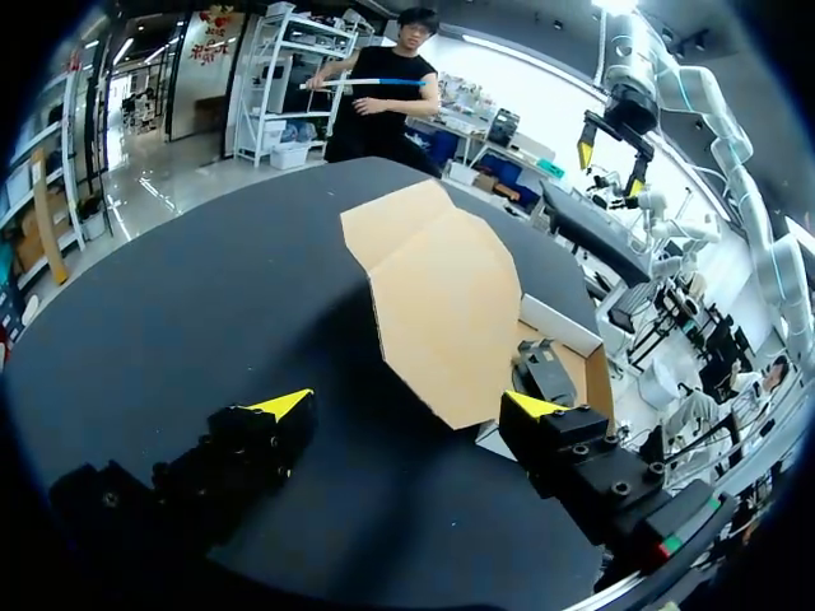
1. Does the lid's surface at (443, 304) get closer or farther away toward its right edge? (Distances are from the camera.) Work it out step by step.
Normal (right, down, forward): x=0.64, y=-0.41, z=-0.65
Result: farther away
